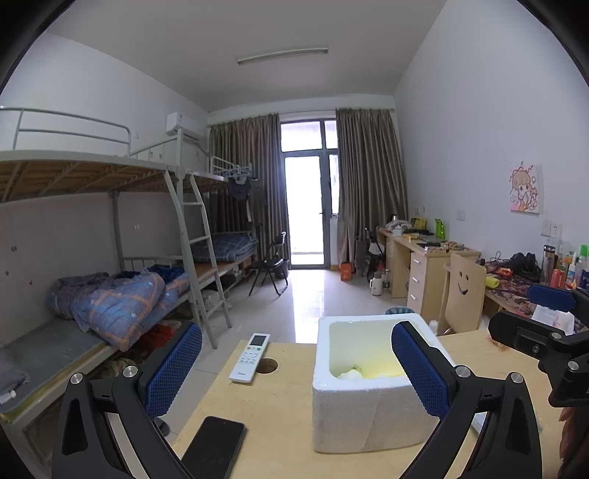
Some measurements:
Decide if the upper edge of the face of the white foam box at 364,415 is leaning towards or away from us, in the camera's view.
towards
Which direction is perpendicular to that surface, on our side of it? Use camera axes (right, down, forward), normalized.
x=-0.14, y=0.15, z=-0.98
